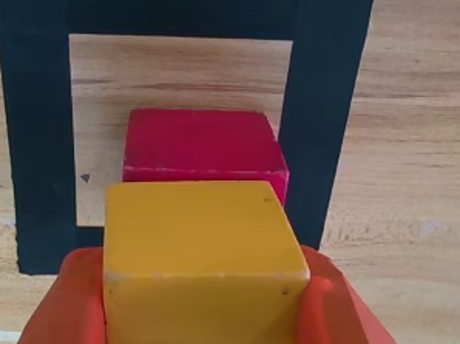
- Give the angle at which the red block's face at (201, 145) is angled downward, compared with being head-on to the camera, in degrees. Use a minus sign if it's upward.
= -67
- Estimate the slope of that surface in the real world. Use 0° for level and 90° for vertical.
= 89°
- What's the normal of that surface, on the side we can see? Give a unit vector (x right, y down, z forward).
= (0.07, -0.90, -0.43)
